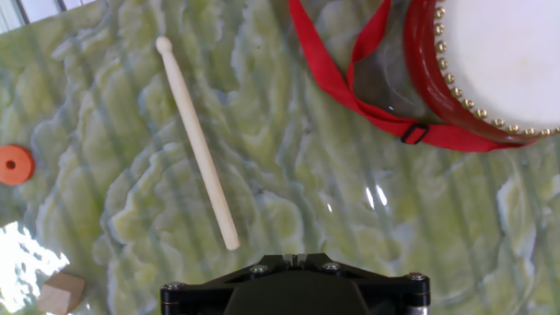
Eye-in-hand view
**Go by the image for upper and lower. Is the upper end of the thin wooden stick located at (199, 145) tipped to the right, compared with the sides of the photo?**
No.

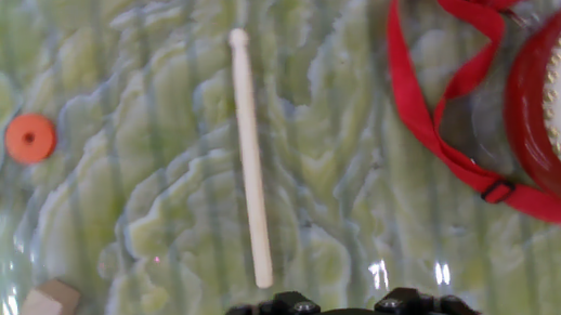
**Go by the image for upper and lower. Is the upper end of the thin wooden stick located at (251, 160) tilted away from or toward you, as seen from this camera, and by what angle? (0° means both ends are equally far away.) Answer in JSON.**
{"direction": "none", "degrees": 0}

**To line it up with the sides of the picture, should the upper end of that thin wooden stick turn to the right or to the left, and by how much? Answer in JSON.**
{"turn": "right", "degrees": 6}

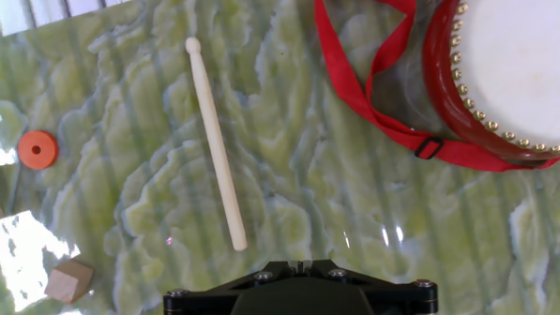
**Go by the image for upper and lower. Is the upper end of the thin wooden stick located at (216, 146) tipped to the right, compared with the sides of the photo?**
No.

